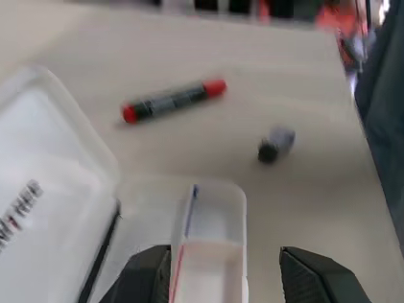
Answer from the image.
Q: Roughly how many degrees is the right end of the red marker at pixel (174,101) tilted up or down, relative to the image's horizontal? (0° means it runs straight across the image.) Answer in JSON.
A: {"direction": "up", "degrees": 18}
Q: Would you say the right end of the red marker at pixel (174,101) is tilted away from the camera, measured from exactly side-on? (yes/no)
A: yes
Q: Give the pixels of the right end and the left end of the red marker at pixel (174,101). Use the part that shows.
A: (226,84) and (123,117)
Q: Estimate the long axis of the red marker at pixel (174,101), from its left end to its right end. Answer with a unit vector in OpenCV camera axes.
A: x=0.76, y=-0.31, z=0.56
